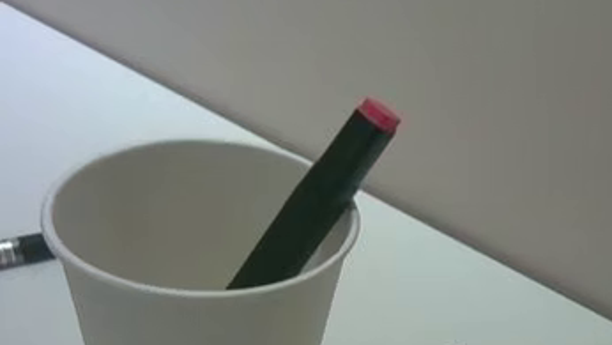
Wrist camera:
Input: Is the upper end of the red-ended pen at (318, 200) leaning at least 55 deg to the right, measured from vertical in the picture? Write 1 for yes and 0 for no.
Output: 0
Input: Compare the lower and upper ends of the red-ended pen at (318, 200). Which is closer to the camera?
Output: Upper
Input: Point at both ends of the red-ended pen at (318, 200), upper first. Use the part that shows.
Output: (387, 108) and (246, 298)
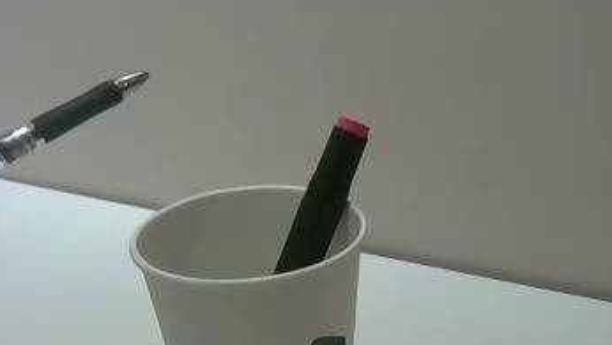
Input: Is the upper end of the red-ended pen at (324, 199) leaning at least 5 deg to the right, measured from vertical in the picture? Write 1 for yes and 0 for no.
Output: 1
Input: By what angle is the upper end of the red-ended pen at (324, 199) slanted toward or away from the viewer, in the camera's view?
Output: Toward by 6 deg
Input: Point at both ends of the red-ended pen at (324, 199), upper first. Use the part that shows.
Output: (357, 121) and (291, 279)
